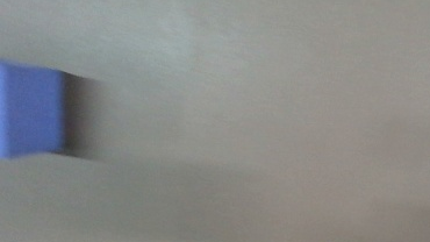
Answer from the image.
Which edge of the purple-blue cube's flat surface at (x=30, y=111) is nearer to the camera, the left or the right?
left

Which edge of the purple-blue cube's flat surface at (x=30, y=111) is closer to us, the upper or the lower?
upper

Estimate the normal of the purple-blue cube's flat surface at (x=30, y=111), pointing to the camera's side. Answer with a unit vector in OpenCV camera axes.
[0.95, 0.12, -0.28]

